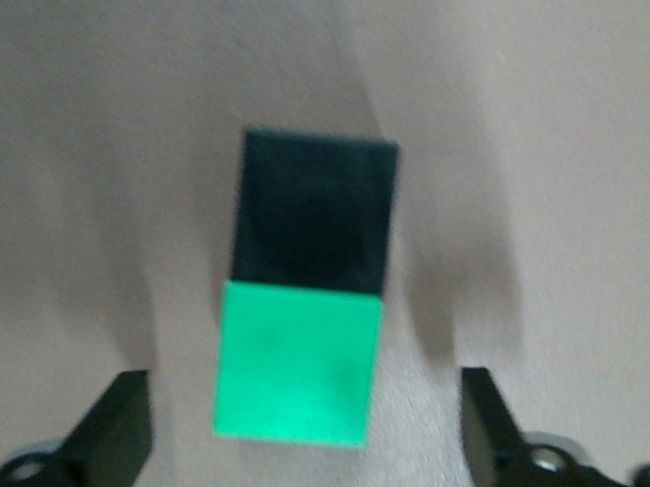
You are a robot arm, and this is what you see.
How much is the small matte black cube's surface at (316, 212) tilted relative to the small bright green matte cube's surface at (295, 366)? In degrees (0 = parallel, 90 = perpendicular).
5 degrees
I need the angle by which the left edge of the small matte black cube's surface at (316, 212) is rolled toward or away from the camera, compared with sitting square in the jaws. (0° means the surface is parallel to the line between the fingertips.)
0 degrees
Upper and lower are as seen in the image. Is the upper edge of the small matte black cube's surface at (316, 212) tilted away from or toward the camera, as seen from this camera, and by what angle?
2 degrees toward
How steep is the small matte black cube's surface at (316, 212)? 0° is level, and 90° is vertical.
5 degrees
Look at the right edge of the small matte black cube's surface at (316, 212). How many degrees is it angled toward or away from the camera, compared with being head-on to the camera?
2 degrees toward
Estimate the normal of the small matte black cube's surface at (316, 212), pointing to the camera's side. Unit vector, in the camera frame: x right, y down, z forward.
x=-0.03, y=0.09, z=-1.00
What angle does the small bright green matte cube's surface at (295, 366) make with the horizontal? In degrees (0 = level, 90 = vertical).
0 degrees
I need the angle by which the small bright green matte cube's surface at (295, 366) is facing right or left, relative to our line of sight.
4 degrees left
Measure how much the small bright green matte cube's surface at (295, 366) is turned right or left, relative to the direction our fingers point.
0 degrees
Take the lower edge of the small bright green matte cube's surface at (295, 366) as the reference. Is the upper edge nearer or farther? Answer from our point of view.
Nearer
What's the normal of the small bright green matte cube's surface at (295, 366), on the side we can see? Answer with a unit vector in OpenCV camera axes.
x=-0.02, y=0.17, z=-0.99
